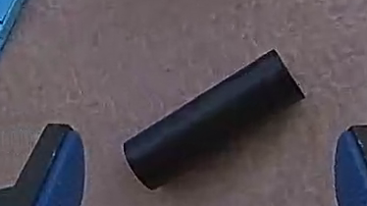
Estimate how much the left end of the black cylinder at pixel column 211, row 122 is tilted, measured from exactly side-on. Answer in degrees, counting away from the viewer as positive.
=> 8
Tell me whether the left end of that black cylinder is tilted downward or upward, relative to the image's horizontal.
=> down
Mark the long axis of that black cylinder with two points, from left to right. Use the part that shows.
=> column 132, row 171 and column 290, row 71
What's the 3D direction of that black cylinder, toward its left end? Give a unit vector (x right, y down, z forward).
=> x=-0.83, y=0.54, z=0.16
